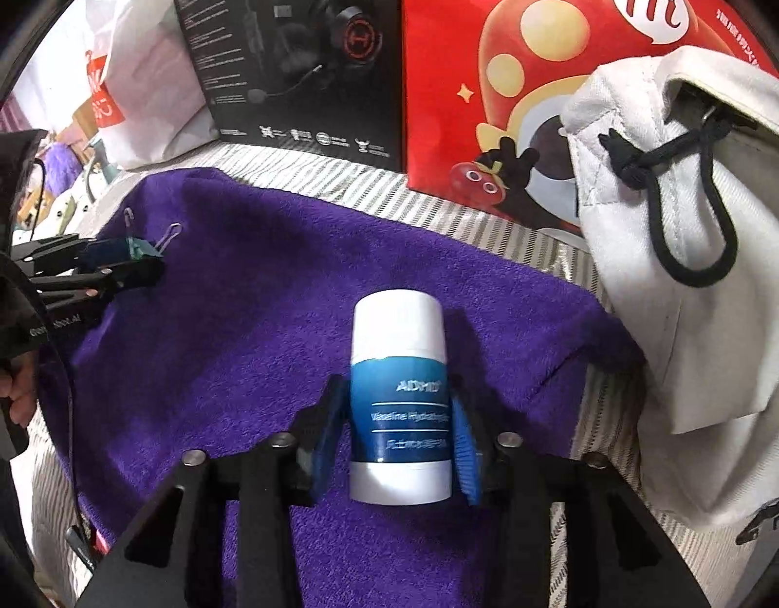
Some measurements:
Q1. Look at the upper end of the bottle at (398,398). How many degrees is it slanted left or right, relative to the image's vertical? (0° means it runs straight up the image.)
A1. Left by 1 degree.

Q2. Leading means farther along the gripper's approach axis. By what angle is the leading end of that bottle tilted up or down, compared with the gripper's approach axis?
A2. Up by 48 degrees.

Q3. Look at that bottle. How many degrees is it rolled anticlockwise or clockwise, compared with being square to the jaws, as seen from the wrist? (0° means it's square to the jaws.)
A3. Anticlockwise by 1 degree.

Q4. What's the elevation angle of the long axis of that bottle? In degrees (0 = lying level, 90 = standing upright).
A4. 1 degree.

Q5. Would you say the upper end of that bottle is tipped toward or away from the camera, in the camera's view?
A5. Away.

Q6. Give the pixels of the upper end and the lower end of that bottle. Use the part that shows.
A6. (396,289) and (399,505)

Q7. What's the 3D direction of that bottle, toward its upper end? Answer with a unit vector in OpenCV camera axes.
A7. (0.00, -0.89, 0.46)

